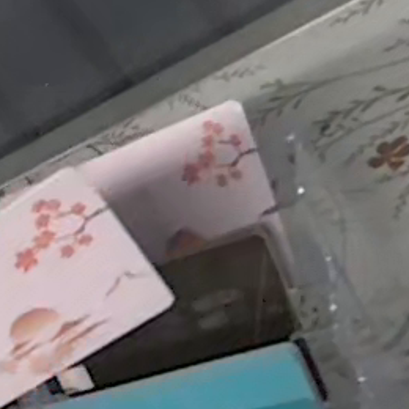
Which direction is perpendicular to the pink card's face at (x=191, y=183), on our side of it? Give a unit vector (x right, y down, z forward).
x=-0.30, y=0.23, z=-0.92
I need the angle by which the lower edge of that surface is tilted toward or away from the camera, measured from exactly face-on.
away from the camera by 13 degrees
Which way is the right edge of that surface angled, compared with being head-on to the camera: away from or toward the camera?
toward the camera
